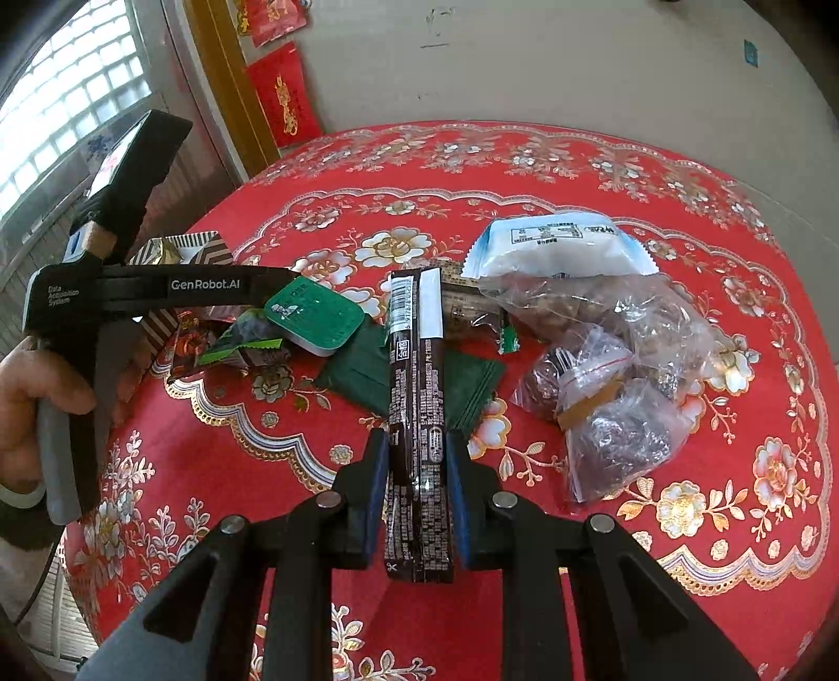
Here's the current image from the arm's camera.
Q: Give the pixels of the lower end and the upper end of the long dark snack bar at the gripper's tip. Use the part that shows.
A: x=418, y=582 and x=415, y=268
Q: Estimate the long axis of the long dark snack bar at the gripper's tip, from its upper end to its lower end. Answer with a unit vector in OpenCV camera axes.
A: x=0.01, y=0.84, z=-0.54
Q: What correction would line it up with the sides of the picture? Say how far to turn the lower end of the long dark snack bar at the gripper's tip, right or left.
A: Turn it left by 1 deg.
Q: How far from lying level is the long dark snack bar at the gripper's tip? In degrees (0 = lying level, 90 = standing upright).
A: 6 deg.
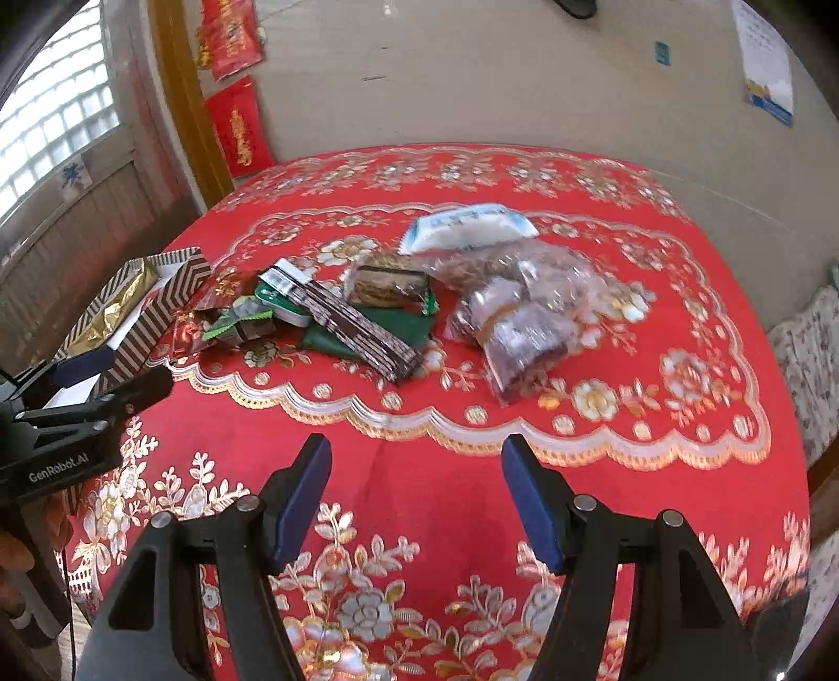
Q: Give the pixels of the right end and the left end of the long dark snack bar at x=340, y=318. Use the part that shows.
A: x=413, y=373 and x=268, y=264
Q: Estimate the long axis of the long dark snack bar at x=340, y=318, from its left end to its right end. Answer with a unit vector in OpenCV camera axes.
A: x=0.78, y=0.55, z=-0.29
